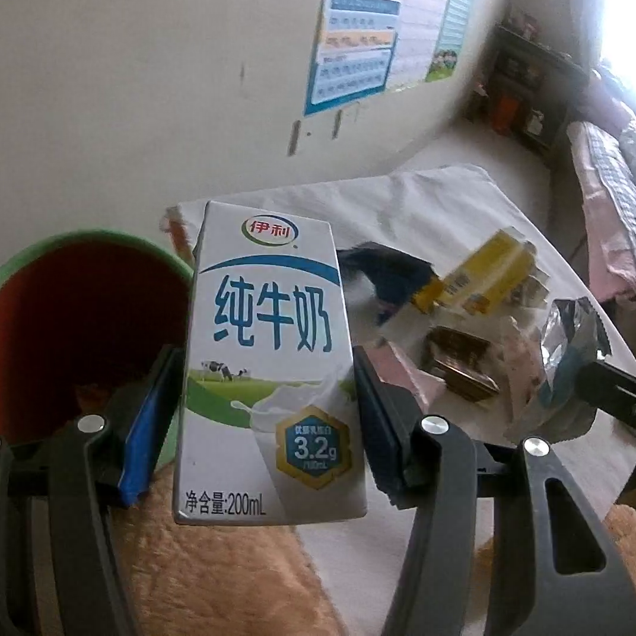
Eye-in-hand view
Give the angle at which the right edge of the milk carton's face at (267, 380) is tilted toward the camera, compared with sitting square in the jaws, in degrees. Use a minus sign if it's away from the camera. -11
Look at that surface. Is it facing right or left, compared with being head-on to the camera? Right
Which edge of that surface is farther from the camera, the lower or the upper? Upper
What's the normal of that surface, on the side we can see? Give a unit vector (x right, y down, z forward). [0.33, -0.50, -0.80]
